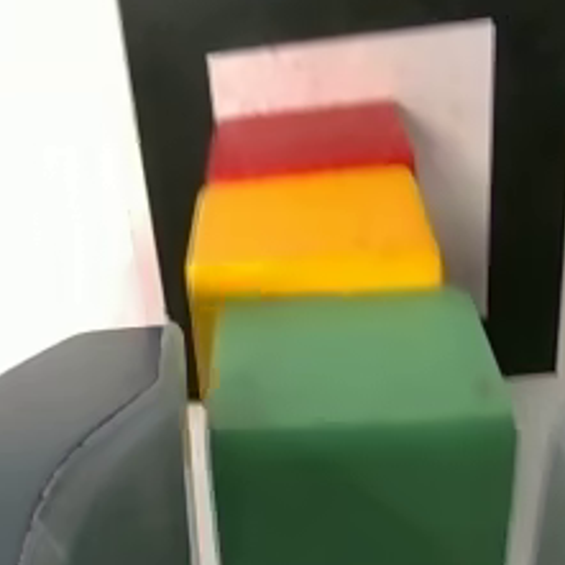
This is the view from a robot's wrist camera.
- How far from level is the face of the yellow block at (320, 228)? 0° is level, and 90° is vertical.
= 88 degrees.
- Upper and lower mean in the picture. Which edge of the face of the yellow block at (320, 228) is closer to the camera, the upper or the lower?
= The lower edge.
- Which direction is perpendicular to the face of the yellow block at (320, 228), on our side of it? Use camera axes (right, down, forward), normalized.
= (-0.08, -0.90, -0.43)
